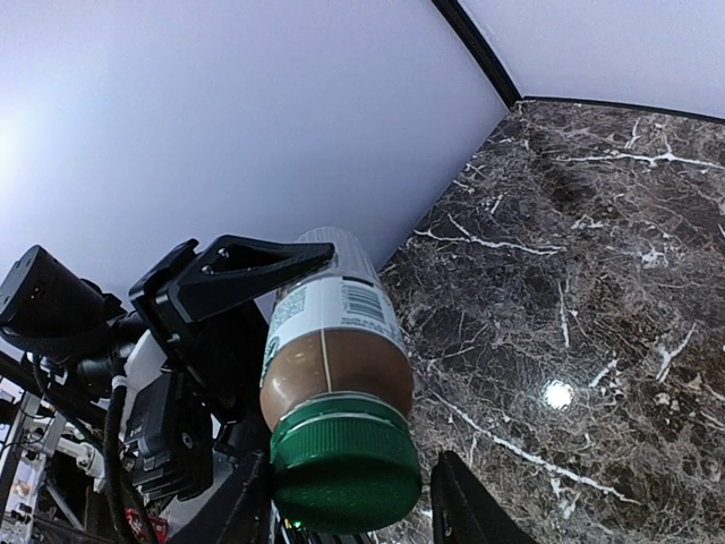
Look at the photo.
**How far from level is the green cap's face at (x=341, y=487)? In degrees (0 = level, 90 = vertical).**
69°

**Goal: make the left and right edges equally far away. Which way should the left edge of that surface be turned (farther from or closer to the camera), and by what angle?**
0°

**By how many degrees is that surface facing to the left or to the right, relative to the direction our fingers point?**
to the right by 2°

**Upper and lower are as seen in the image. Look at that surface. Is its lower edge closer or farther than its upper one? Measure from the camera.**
farther

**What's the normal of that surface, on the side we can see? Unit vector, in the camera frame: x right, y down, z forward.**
(0.05, 0.27, -0.96)

